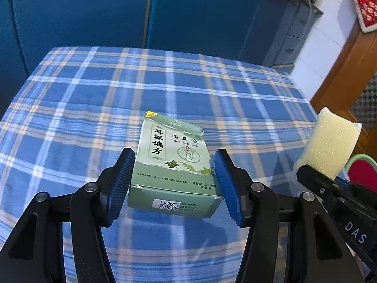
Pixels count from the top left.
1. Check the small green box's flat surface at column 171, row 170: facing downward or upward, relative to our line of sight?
Up.
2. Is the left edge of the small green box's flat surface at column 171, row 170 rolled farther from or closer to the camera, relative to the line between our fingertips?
Closer.
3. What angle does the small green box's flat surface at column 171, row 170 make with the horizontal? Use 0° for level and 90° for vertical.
17°.
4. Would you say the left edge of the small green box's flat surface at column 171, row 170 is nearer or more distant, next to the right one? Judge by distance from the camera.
Nearer.
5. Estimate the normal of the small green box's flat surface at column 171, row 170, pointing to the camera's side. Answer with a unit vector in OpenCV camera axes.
x=0.28, y=-0.75, z=-0.60
